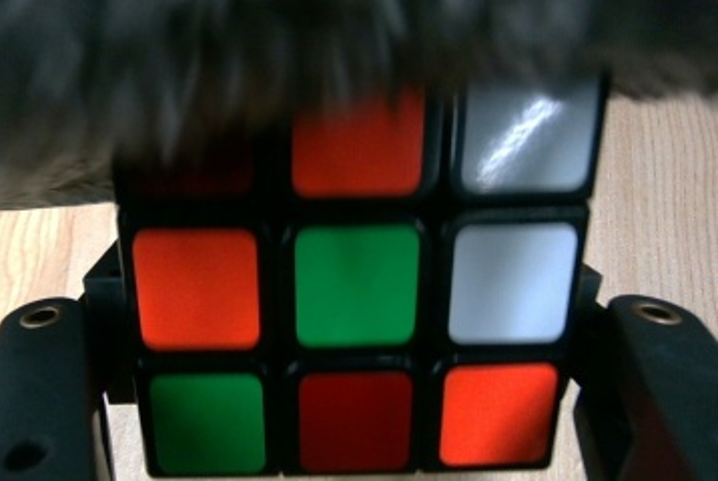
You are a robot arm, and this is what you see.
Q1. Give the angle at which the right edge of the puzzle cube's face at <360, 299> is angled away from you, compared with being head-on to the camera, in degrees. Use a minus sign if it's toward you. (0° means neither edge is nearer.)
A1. 8

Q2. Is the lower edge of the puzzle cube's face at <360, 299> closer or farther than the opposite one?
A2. Farther

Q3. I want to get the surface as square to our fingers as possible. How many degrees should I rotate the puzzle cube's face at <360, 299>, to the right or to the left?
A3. Turn it right by 1°

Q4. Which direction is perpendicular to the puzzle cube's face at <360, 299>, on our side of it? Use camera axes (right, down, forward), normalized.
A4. x=0.13, y=0.25, z=-0.96

